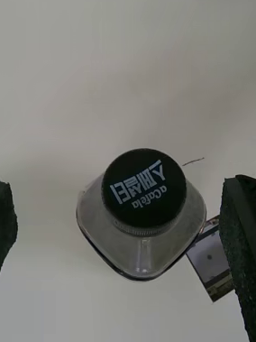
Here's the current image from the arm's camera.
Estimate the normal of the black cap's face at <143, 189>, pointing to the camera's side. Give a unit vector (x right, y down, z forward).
(-0.01, -0.32, -0.95)

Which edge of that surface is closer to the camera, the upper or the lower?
lower

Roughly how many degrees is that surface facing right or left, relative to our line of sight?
2 degrees right

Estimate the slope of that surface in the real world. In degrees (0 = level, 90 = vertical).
0 degrees

